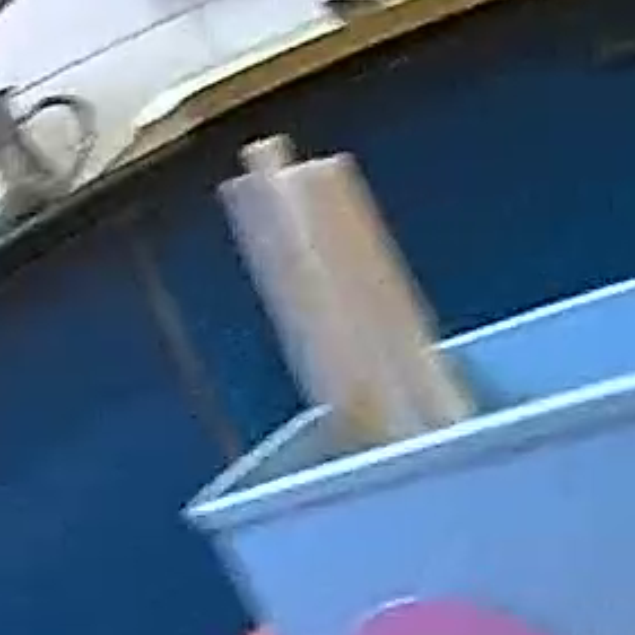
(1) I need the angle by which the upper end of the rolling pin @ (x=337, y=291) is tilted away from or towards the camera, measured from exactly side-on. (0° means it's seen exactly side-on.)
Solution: Away by 21°.
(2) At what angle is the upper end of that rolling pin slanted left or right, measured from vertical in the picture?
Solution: Left by 25°.
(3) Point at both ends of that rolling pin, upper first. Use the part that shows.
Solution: (x=266, y=135) and (x=412, y=448)
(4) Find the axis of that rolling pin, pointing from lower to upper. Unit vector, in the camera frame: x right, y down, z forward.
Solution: (-0.42, -0.84, 0.35)
